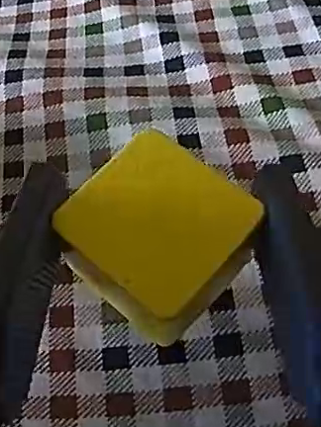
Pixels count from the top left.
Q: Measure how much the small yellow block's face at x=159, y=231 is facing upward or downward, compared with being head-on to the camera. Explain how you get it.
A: Normal (right, down, forward): (-0.04, -0.34, -0.94)
Result: upward by 18°
